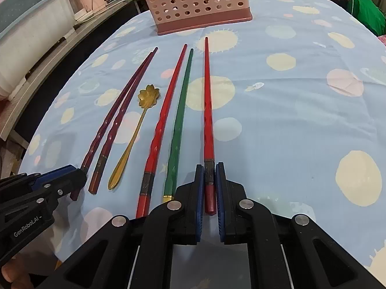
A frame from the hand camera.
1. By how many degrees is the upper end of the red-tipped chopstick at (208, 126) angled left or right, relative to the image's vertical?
Left by 1 degree.
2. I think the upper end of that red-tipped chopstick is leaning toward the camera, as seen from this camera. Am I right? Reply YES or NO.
NO
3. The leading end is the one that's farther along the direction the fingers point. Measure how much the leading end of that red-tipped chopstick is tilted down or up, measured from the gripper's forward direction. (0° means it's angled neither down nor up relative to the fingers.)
Up by 37 degrees.
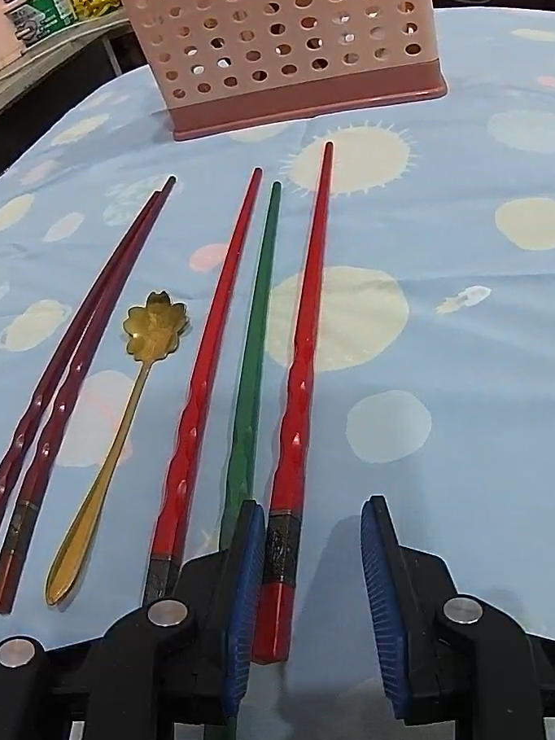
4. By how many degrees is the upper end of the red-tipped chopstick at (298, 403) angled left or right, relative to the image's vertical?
Right by 6 degrees.
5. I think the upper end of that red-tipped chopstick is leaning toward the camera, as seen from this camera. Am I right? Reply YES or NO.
NO
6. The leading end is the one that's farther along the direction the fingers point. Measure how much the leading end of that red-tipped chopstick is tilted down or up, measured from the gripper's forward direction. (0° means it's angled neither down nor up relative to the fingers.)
Up by 40 degrees.
